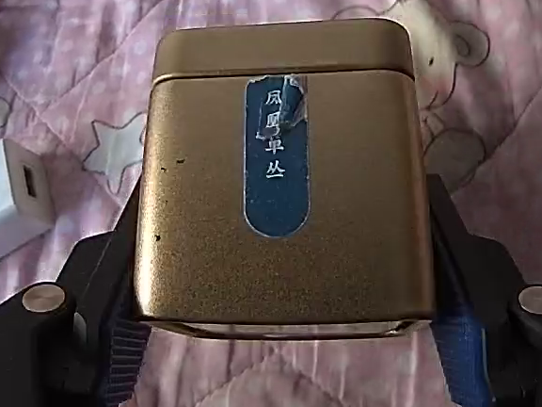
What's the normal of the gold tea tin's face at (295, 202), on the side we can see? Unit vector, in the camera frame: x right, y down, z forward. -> [-0.16, -0.21, -0.97]
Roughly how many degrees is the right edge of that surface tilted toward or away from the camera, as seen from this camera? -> toward the camera by 7°
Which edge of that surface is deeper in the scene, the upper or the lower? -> the upper edge
